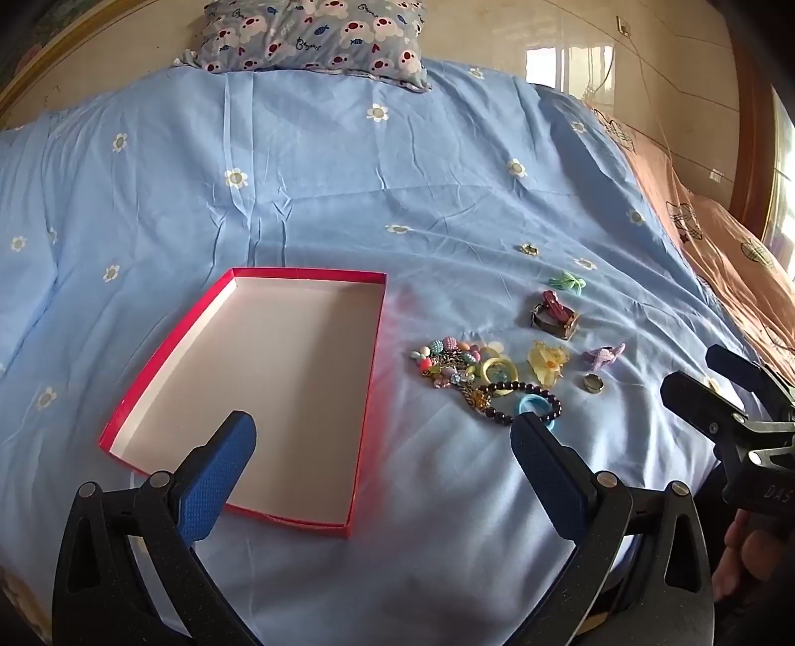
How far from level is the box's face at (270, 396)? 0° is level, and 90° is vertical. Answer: 5 degrees
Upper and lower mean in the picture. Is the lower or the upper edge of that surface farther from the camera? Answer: the upper edge
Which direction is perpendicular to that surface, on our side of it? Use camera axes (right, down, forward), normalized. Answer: (0.05, -0.79, -0.61)
